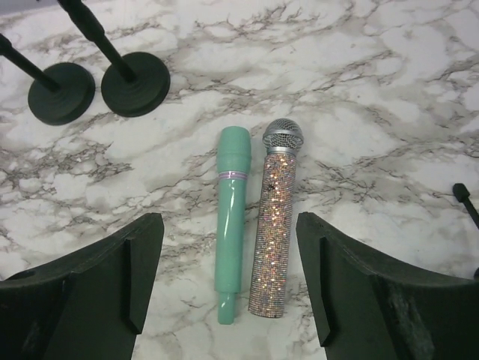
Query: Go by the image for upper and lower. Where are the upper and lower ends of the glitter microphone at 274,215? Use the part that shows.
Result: 283,118 and 265,317
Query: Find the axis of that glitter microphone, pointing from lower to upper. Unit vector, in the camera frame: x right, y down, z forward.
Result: x=0.11, y=-0.98, z=0.19
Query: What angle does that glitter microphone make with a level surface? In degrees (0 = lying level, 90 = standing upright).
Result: 4°.
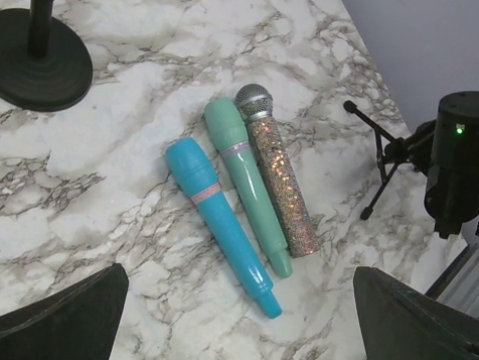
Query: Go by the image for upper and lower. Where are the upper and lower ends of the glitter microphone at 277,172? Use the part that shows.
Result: 247,85 and 306,255
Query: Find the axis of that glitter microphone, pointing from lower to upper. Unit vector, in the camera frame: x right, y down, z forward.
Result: x=-0.33, y=-0.94, z=0.11
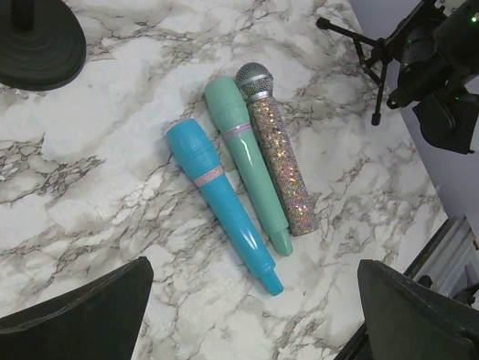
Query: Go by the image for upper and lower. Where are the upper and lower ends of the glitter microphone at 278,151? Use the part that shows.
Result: 247,63 and 307,233
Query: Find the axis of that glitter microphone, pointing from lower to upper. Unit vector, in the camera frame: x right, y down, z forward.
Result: x=-0.35, y=-0.94, z=0.02
